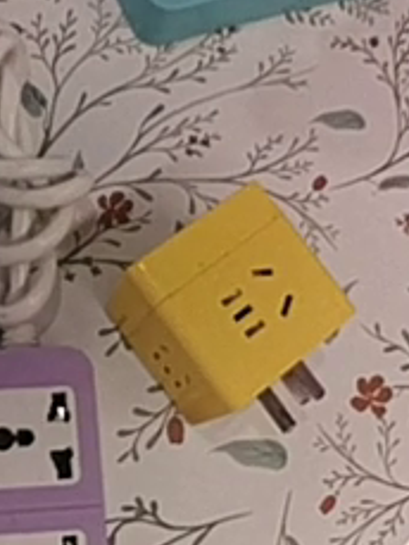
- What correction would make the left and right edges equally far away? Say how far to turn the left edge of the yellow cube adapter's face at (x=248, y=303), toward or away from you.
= Turn it away from me by 19 degrees.
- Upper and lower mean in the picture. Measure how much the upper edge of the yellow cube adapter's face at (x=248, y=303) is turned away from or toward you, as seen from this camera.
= Away by 14 degrees.
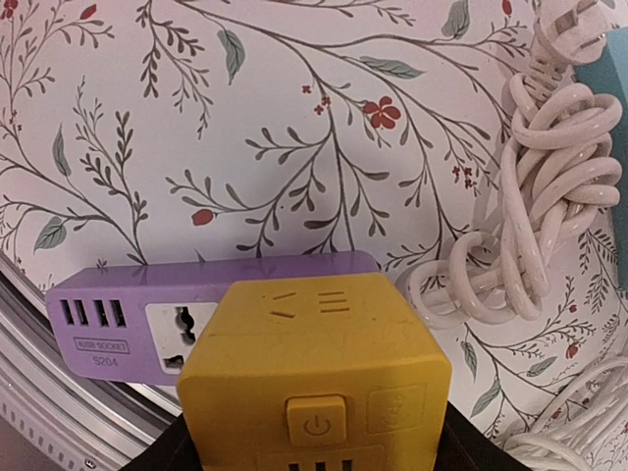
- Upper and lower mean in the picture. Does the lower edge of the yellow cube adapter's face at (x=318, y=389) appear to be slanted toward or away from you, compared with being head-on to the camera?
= Away.
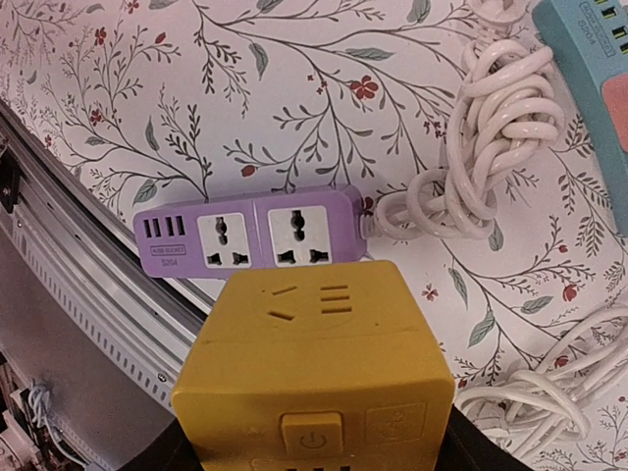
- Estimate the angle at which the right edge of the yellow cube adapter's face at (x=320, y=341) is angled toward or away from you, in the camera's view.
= Toward by 5 degrees.
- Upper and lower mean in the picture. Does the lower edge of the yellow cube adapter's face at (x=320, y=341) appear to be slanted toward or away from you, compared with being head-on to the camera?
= Toward.
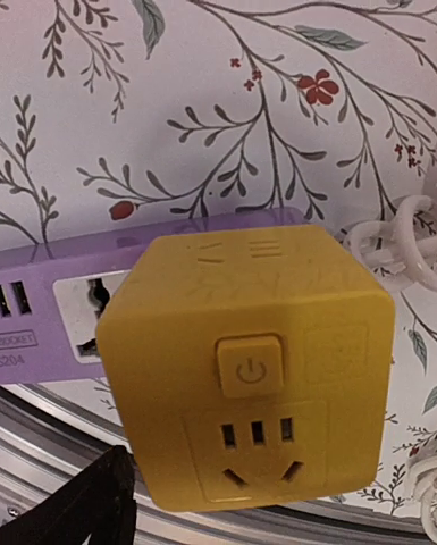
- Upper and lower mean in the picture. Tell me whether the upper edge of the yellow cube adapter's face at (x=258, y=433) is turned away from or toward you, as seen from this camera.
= Toward.
